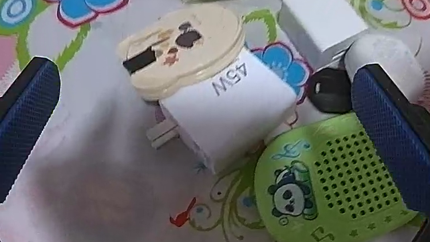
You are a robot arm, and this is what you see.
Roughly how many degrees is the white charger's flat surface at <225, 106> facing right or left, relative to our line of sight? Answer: 0 degrees
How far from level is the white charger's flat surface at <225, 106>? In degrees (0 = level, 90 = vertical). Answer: 1 degree
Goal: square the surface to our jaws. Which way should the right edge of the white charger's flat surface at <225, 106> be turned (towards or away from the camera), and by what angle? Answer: turn it away from the camera by 4 degrees
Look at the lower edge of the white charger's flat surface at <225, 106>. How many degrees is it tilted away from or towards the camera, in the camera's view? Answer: towards by 27 degrees
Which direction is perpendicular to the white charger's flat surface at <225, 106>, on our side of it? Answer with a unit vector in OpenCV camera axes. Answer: [-0.03, -0.42, -0.91]
